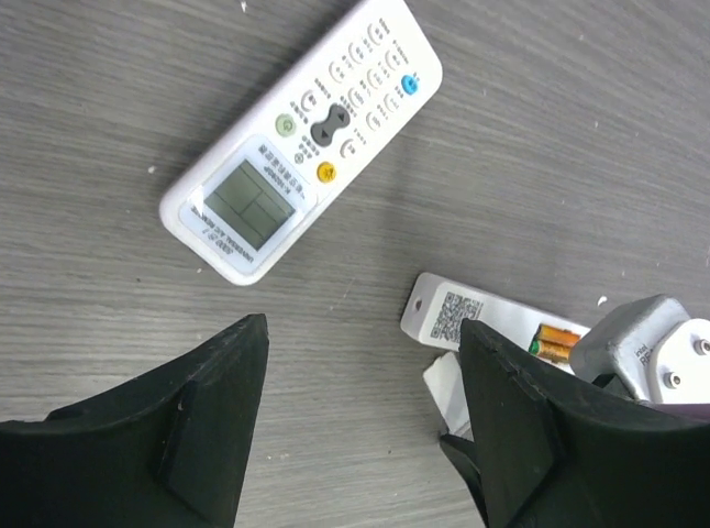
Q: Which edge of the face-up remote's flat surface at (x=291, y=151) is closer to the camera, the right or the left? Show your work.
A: Normal (right, down, forward): (0.45, 0.26, -0.85)
Result: Left.
